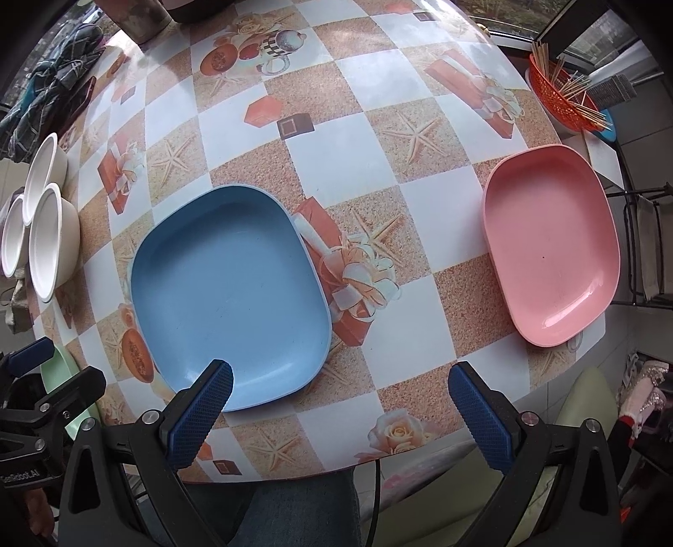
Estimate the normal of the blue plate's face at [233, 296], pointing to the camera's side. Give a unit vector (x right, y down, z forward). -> [-0.03, 0.01, -1.00]
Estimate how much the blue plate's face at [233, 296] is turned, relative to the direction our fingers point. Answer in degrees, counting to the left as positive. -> 1
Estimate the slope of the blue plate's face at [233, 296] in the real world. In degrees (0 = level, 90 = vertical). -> 1°.
